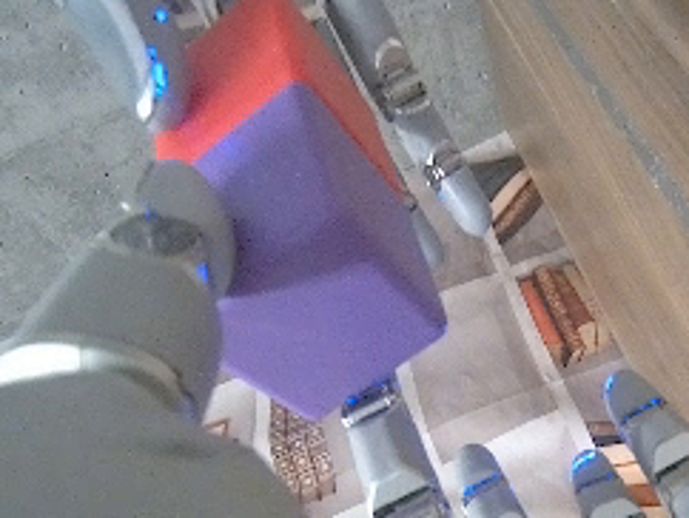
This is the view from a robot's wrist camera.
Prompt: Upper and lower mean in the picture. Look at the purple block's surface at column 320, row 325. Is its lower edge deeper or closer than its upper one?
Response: deeper

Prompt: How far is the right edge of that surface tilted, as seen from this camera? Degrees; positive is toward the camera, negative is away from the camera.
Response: -3

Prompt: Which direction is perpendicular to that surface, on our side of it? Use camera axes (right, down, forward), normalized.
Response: (0.05, 0.54, -0.84)

